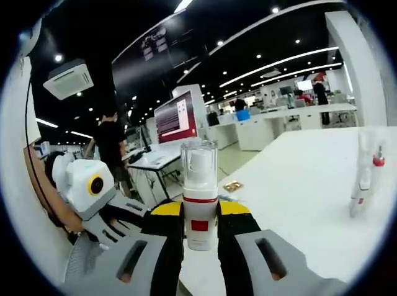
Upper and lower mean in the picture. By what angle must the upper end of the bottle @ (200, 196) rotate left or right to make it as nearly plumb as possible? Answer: Turn it left by 17°.
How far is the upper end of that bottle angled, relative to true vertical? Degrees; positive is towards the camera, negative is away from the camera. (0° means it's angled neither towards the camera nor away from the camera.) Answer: 4
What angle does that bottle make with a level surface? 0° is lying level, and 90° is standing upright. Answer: 72°.
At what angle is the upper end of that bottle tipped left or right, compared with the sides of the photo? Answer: Right by 3°.
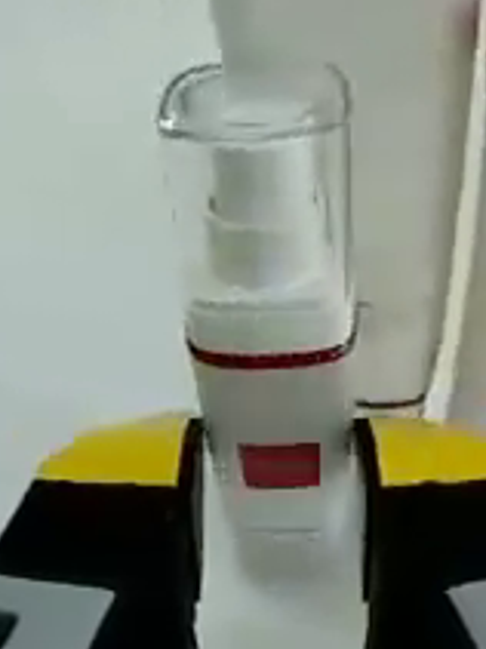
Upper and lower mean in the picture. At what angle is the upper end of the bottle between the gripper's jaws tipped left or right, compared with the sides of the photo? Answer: Left by 5°.
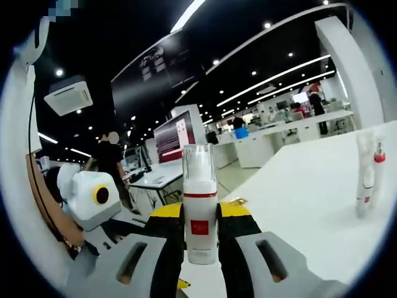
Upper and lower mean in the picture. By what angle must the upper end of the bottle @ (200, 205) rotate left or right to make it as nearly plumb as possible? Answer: Turn it left by 17°.
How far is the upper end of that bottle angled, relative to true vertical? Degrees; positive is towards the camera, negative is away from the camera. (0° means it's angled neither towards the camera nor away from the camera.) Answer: -2
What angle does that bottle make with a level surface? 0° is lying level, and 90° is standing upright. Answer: 73°.
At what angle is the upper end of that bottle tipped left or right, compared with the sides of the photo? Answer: Left by 2°.
